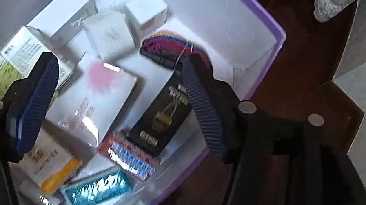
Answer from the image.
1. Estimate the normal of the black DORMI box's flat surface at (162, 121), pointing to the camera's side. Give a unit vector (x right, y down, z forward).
[0.17, -0.12, -0.98]
